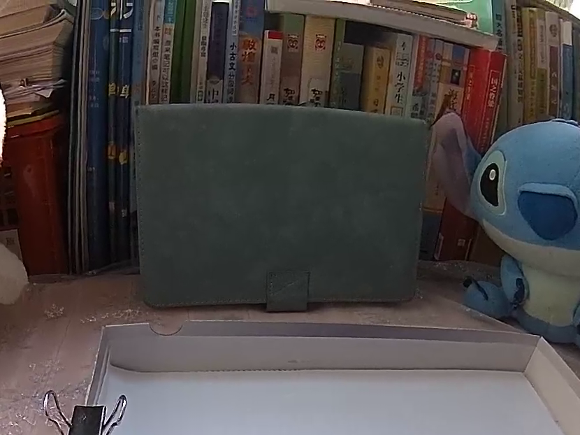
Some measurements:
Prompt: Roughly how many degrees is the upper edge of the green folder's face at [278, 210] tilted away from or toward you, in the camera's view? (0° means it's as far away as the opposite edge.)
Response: 6° toward

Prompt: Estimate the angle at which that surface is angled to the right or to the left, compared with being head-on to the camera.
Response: 13° right

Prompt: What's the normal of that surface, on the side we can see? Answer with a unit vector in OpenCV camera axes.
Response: (0.24, 0.11, -0.97)

